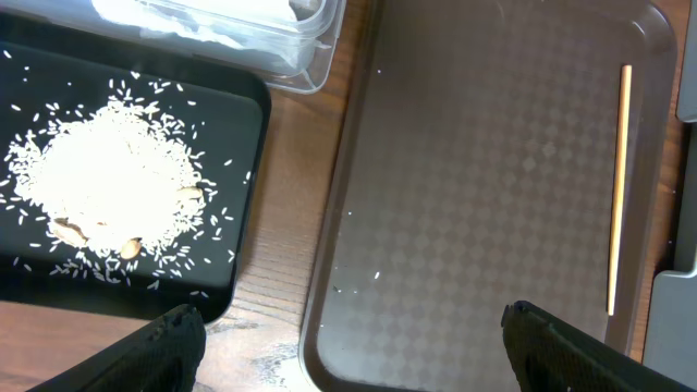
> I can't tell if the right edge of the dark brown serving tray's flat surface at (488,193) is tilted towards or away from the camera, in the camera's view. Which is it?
away
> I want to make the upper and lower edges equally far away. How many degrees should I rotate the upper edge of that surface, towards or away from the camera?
turn it towards the camera by 2°
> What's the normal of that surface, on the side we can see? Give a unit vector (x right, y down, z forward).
[0.14, -0.02, -0.99]
